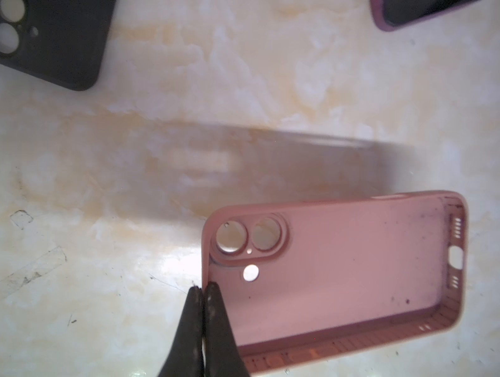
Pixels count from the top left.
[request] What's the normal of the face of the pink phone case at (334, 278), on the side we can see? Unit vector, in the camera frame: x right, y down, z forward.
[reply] x=0.40, y=0.11, z=-0.91
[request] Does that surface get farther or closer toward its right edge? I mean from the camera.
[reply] farther
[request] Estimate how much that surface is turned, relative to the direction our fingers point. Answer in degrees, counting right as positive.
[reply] 10
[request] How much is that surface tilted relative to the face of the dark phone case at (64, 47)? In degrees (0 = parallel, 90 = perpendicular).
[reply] 11°
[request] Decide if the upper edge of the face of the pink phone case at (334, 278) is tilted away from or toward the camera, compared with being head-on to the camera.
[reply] toward the camera
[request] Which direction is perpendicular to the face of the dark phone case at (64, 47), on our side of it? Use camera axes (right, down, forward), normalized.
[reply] x=0.23, y=0.16, z=-0.96
